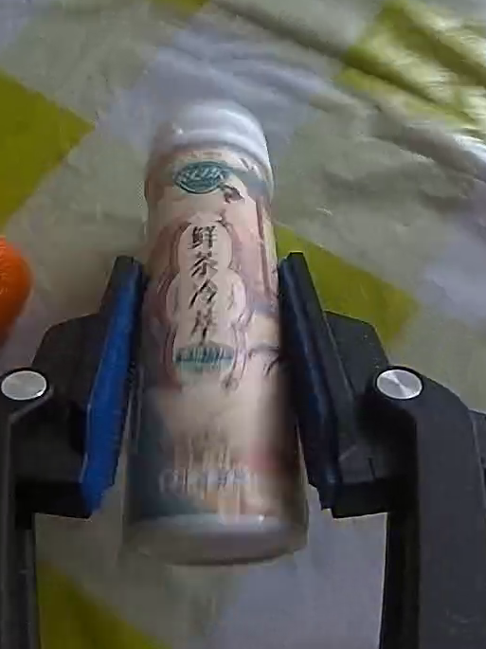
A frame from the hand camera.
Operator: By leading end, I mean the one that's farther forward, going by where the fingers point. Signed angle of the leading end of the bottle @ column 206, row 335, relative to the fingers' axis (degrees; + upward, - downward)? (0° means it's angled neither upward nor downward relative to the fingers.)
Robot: 30
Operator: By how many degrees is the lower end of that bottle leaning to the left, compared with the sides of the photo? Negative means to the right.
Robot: -1
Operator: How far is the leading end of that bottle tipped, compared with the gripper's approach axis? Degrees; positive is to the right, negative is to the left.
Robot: -1
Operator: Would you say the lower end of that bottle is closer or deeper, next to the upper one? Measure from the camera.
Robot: closer
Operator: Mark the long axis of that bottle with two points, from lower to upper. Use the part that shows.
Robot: column 211, row 565 and column 201, row 101
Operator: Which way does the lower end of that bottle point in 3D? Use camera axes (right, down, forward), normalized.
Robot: x=0.06, y=0.90, z=-0.44
